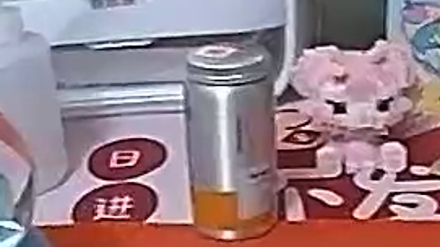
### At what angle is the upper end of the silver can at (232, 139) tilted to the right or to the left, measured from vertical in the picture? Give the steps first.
Ends: upper (226, 41); lower (237, 238)
Result: to the left by 3 degrees

